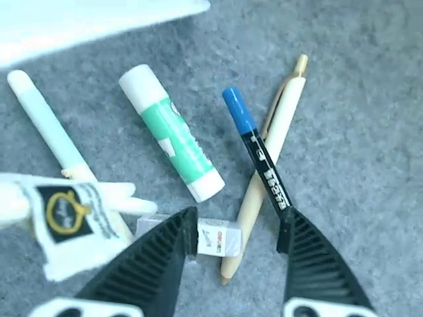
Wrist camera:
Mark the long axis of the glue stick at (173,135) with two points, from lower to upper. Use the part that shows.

(212,195) and (131,69)

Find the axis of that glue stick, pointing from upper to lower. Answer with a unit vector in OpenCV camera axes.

x=0.53, y=0.84, z=0.04

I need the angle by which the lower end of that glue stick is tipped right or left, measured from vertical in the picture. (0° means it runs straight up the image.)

33° right

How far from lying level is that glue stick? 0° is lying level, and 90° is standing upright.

0°

